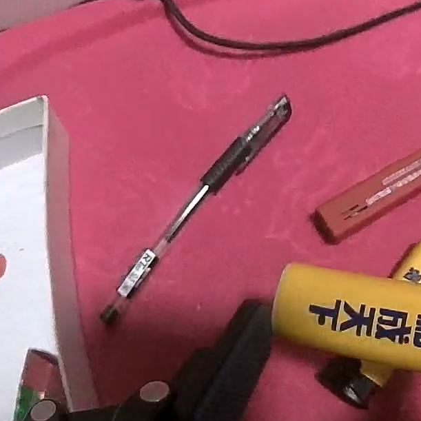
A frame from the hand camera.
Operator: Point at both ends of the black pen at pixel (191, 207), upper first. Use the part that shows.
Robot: (291, 101) and (102, 321)
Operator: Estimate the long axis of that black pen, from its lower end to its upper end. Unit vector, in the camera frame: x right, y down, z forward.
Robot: (0.66, -0.74, 0.15)
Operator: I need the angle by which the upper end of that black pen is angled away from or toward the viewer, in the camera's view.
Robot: away by 8°
